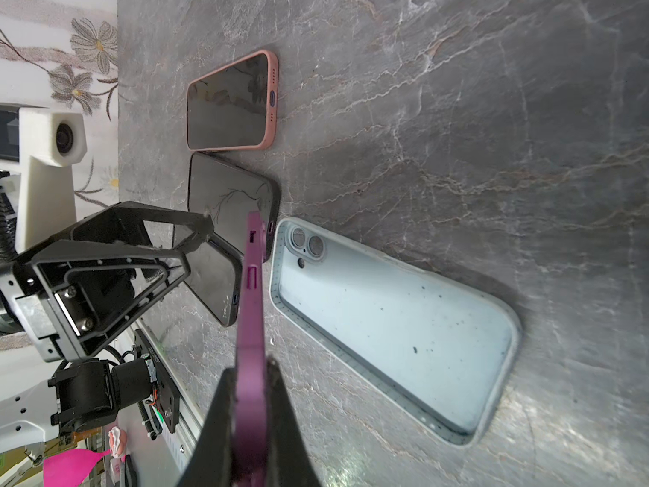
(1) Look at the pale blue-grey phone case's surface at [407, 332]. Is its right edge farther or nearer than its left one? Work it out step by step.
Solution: Normal (right, down, forward): [-0.62, 0.10, -0.78]
Result: nearer
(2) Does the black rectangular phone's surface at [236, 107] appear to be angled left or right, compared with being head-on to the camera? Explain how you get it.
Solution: Normal (right, down, forward): [-0.61, 0.13, -0.78]
Result: left
